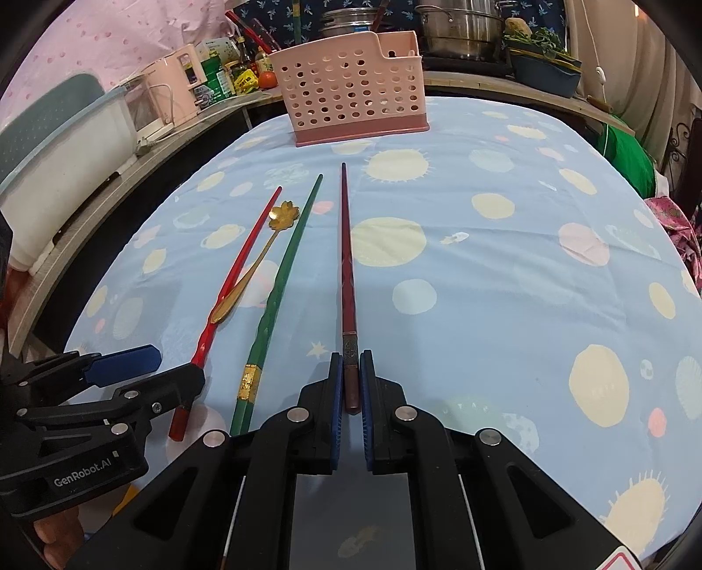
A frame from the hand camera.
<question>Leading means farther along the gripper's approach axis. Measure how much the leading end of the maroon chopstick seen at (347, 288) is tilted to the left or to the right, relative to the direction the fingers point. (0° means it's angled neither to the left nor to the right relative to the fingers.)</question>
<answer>3 deg left.</answer>
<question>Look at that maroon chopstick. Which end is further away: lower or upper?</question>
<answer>Upper.</answer>
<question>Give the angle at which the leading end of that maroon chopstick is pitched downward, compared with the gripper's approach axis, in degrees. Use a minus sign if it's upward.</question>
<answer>-34</answer>
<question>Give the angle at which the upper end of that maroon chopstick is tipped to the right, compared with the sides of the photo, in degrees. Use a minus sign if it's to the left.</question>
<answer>-2</answer>
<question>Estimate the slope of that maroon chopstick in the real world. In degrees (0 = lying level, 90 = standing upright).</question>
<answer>3 deg.</answer>
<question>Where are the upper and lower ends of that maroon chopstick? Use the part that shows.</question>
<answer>(343, 163) and (353, 414)</answer>
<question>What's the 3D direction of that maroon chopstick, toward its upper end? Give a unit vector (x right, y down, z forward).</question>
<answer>x=-0.04, y=-0.73, z=0.69</answer>
